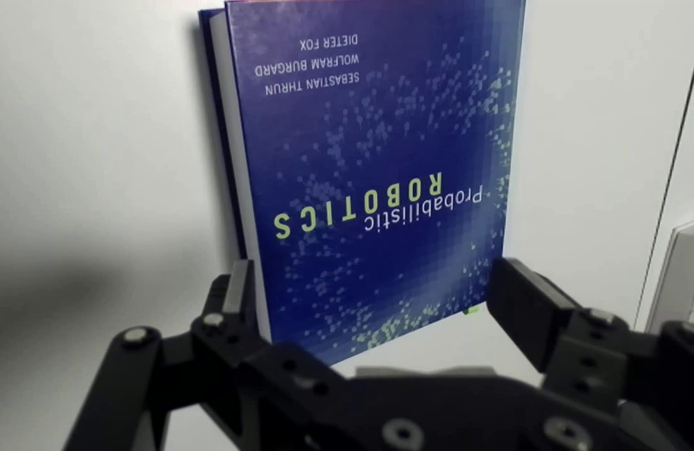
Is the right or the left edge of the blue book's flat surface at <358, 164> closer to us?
left
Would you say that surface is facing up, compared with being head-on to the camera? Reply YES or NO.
NO
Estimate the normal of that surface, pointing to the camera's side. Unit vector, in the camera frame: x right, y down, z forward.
x=0.53, y=0.30, z=-0.79
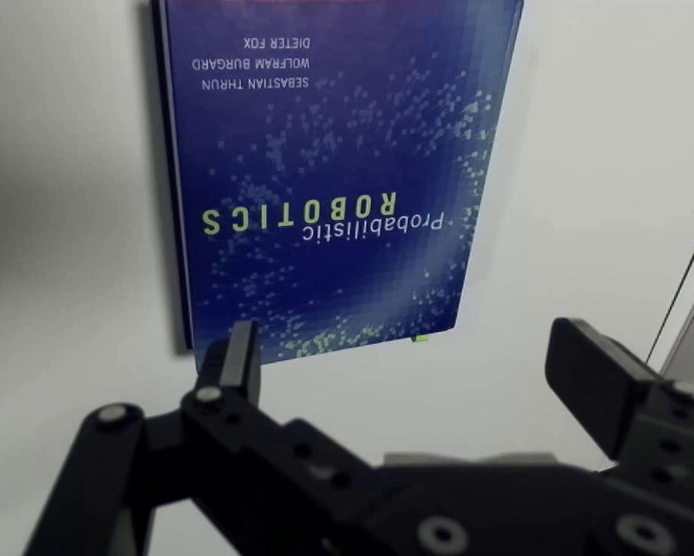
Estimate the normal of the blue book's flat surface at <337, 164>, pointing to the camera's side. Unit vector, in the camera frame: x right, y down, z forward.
x=0.39, y=0.48, z=-0.78
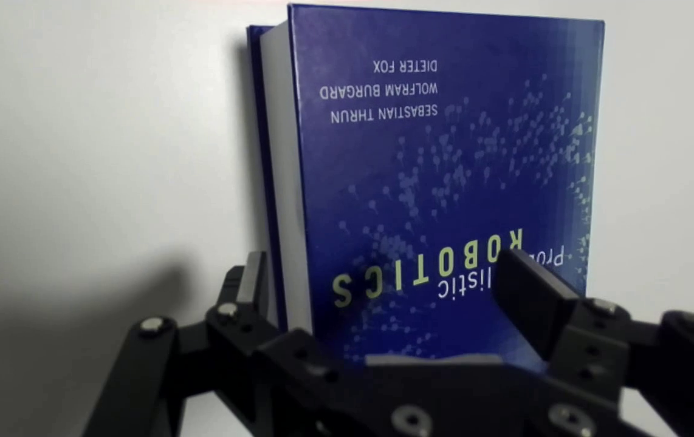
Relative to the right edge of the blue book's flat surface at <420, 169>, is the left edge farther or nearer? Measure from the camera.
nearer
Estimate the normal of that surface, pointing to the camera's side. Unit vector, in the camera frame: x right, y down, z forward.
x=0.54, y=0.16, z=-0.83
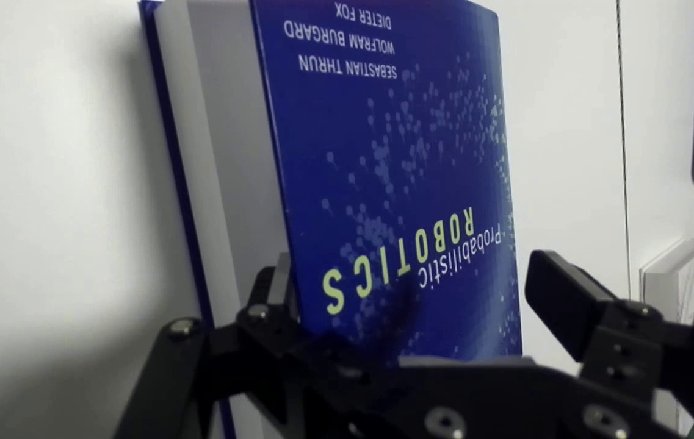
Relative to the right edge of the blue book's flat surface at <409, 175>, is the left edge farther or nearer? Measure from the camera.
nearer
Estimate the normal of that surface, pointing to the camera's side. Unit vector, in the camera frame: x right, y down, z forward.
x=0.73, y=-0.02, z=-0.68
